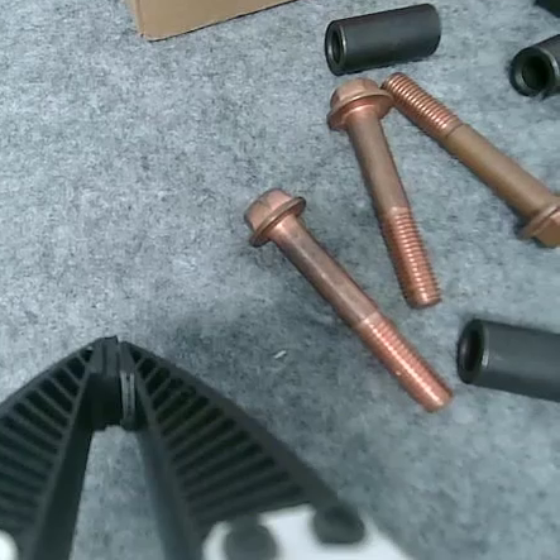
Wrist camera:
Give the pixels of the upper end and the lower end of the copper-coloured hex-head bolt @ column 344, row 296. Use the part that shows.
column 258, row 198 and column 443, row 407
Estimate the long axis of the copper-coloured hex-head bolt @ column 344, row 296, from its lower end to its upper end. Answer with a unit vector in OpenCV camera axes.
x=-0.63, y=-0.76, z=0.13
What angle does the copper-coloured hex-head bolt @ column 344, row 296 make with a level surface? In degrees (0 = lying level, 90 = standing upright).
5 degrees
